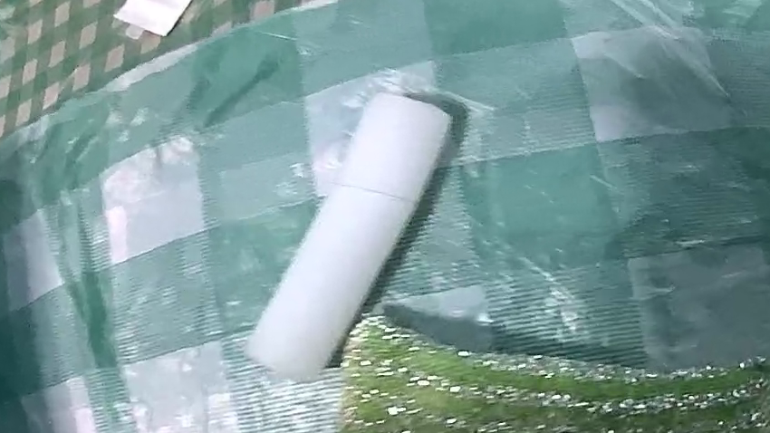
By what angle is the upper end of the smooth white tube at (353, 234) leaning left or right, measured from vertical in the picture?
Right by 27°.
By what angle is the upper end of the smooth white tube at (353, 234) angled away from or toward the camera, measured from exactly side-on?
Away by 3°.
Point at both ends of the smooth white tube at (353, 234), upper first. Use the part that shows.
(430, 95) and (287, 380)
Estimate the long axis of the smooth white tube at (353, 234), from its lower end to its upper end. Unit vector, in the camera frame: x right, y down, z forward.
[0.44, -0.89, 0.09]
